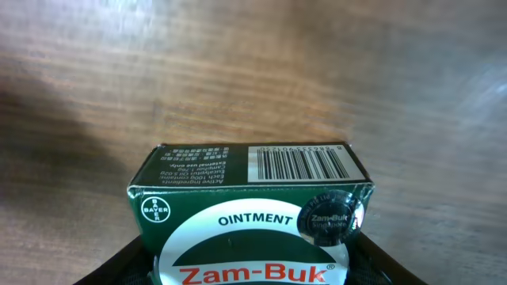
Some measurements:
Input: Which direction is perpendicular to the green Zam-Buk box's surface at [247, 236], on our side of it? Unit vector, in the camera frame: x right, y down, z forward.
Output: [0.00, 0.39, -0.92]
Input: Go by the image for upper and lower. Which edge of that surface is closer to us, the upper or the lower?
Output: Upper
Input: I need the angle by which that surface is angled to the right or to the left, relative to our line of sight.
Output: Left by 1 deg
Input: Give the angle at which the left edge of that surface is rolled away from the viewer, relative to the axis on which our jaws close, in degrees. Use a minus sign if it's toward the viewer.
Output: 0
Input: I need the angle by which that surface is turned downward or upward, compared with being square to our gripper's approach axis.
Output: Up by 3 deg
